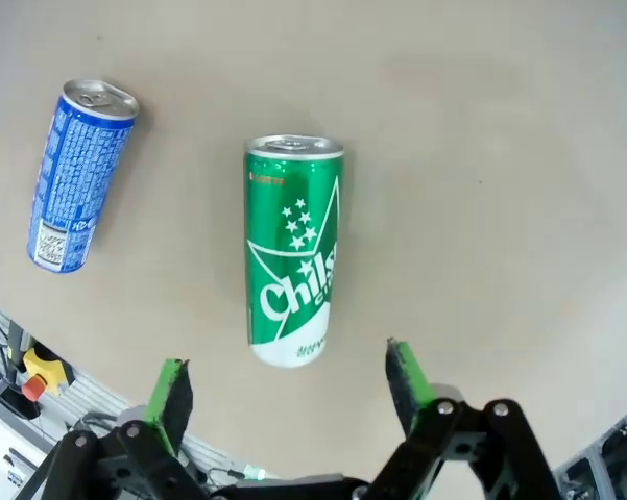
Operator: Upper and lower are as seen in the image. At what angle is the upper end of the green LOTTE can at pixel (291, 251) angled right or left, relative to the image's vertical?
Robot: 0 deg
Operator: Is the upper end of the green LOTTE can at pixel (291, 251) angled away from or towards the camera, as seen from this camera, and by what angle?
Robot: 29 deg towards
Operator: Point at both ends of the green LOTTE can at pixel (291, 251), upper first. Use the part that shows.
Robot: (292, 135) and (290, 367)
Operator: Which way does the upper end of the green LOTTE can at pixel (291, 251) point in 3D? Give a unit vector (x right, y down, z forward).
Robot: (0.03, -0.90, -0.44)
